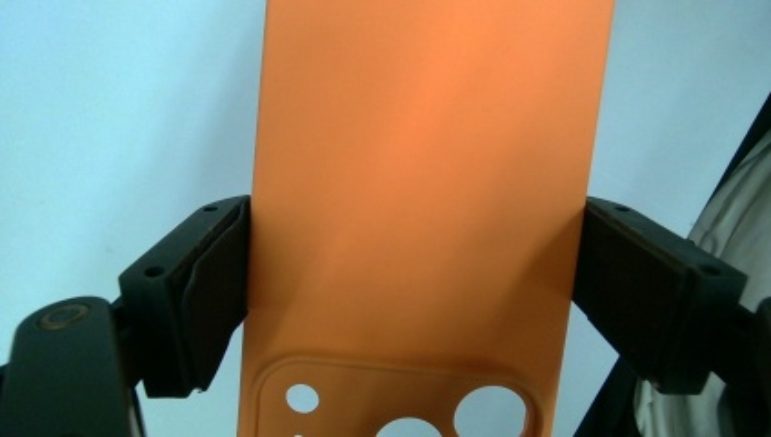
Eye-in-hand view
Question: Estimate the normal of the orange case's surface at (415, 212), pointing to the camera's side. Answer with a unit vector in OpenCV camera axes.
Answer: x=0.01, y=0.10, z=-0.99

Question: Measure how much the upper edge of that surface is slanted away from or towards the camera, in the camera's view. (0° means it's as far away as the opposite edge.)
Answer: towards the camera by 5°

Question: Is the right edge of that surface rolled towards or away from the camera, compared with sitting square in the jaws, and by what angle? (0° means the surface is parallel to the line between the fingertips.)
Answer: away from the camera by 1°

